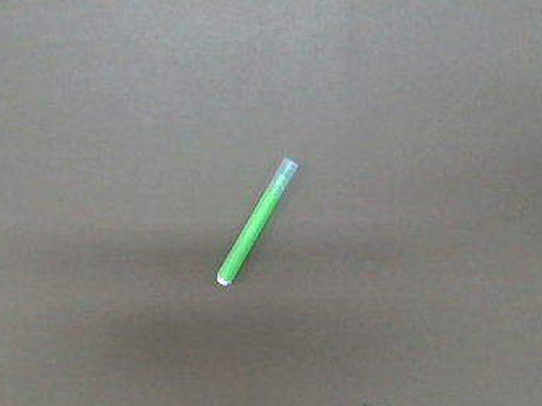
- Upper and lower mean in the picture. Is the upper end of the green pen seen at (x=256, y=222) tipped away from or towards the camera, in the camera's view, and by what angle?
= 7 degrees towards the camera.
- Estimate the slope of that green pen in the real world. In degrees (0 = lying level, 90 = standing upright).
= 2 degrees.
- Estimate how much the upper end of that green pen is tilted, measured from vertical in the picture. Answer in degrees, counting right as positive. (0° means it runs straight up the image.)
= 30
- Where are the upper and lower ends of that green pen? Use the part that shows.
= (x=291, y=160) and (x=220, y=284)
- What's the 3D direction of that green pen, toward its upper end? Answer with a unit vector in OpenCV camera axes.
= x=0.49, y=-0.86, z=-0.09
